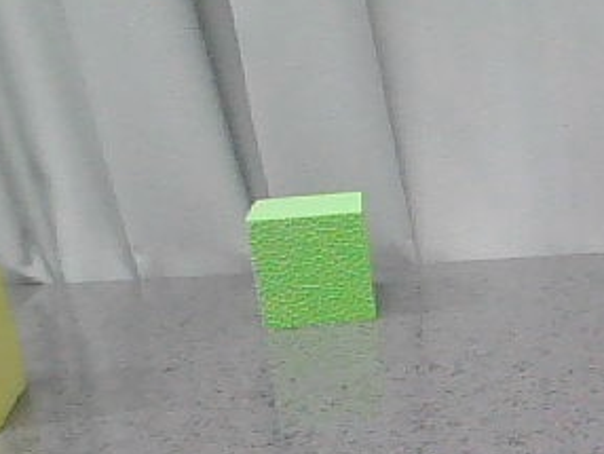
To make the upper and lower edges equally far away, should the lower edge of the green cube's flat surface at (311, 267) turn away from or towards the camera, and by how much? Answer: Turn it 15 degrees towards the camera.
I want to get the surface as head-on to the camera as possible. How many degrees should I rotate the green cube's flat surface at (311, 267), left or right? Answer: Turn it 2 degrees right.
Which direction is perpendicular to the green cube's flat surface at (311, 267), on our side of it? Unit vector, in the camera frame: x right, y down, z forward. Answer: [-0.04, 0.23, -0.97]
